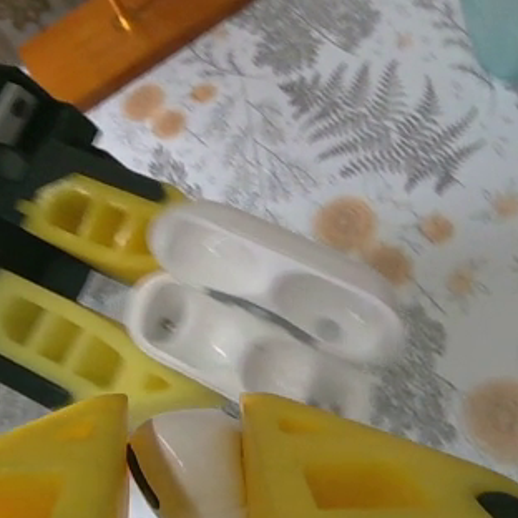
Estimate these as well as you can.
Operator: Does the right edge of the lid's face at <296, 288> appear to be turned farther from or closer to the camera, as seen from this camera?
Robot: Closer
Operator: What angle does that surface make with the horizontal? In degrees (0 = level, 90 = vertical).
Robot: 57°
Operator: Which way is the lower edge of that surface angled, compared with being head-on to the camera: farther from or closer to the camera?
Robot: Farther
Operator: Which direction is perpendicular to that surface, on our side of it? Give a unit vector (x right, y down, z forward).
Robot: (-0.33, 0.51, -0.79)
